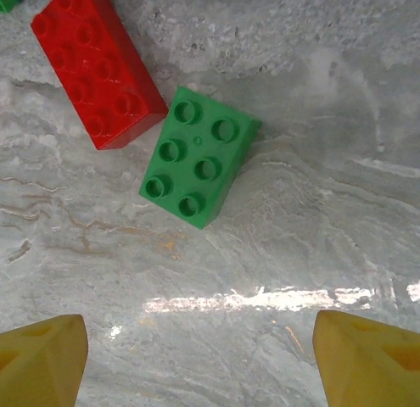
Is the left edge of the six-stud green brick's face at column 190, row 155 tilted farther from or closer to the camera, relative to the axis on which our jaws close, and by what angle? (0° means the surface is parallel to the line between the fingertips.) Farther from the camera by 21°
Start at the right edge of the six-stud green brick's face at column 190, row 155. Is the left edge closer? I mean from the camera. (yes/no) No
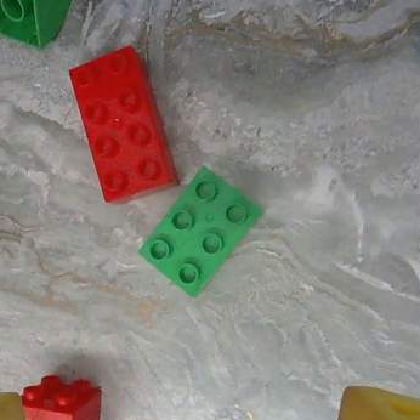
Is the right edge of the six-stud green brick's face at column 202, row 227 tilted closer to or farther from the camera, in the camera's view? Closer to the camera
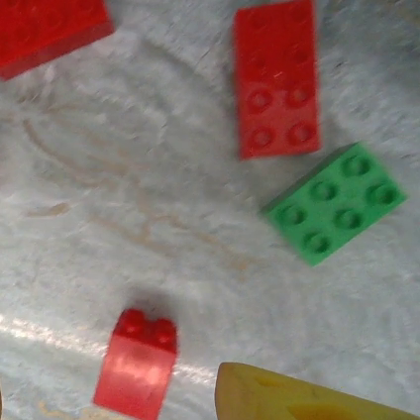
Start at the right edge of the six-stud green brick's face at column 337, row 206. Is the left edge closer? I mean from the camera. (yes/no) Yes
